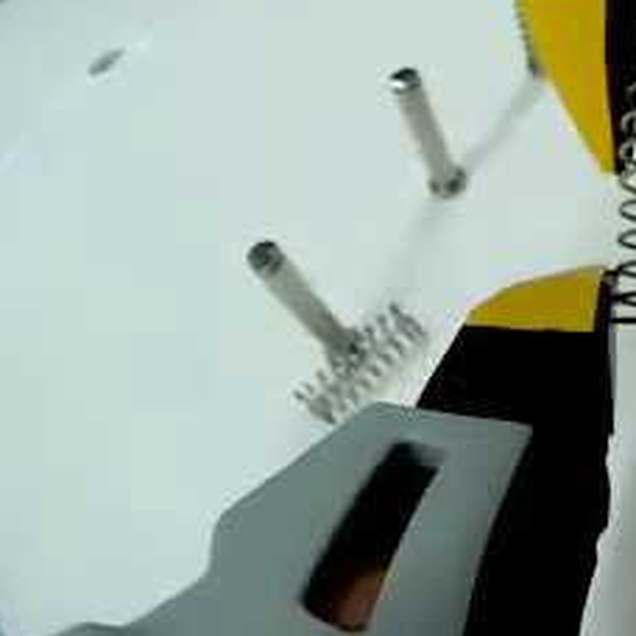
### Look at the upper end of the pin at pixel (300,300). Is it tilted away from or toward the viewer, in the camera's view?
toward

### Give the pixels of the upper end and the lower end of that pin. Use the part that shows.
(255,244) and (348,353)

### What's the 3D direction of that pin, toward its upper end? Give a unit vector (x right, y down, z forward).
[-0.43, -0.50, -0.75]

